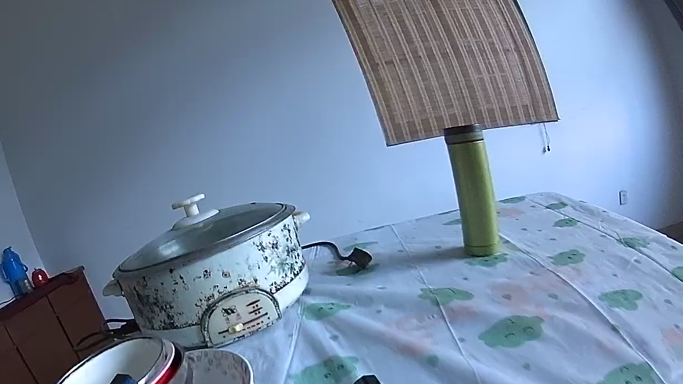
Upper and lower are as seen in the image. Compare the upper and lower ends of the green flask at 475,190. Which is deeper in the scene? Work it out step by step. Ends: upper 459,126; lower 485,256
Axis, lower to upper (right, down, forward): (-0.28, -0.96, -0.10)
Result: The lower end
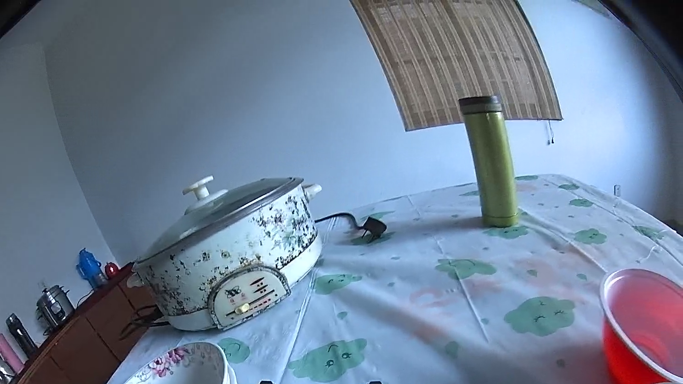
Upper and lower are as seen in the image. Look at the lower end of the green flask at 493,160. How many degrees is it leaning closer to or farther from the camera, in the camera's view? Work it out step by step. Ends: lower 500,227; upper 478,95
Axis, upper to lower (right, down, forward): (0.28, 0.95, 0.16)
Result: Farther from the camera by 8 deg
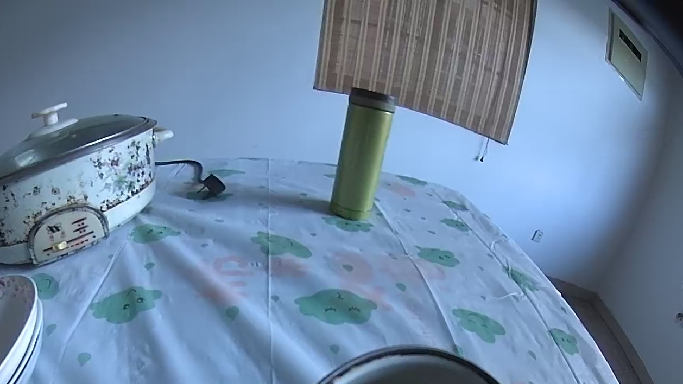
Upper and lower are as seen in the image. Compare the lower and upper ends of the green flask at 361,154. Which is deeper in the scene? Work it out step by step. Ends: upper 370,90; lower 349,219
Axis, lower to upper (right, down, forward): (0.16, -0.94, -0.31)
Result: The lower end
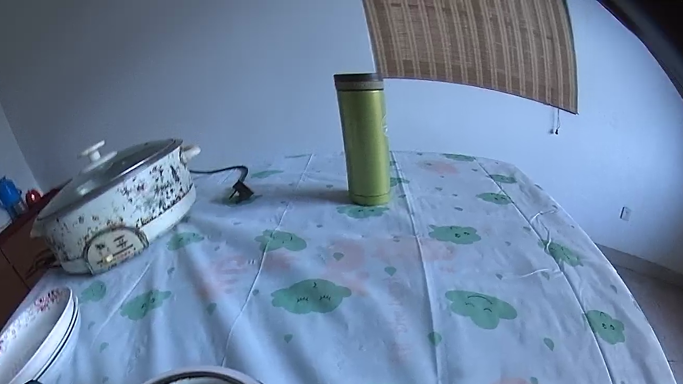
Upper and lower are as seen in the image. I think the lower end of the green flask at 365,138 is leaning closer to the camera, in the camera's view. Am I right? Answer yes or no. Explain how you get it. Ends: lower 372,205; upper 355,73
Axis, upper to lower (right, down, forward): (0.10, 0.93, 0.36)
Result: No
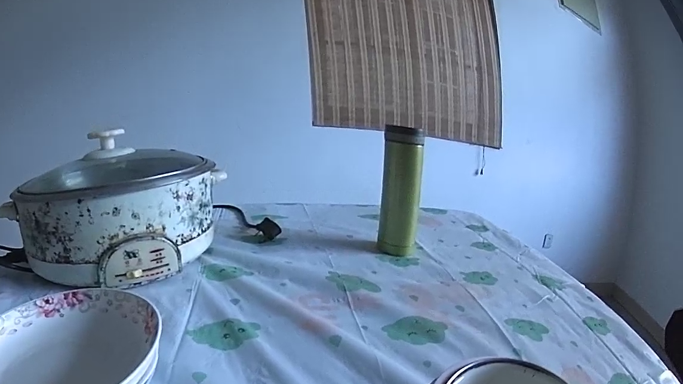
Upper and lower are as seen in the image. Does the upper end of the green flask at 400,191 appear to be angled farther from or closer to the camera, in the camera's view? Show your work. Ends: upper 404,126; lower 393,256
Axis, lower to upper (right, down, forward): (0.07, -0.98, -0.19)
Result: Closer to the camera
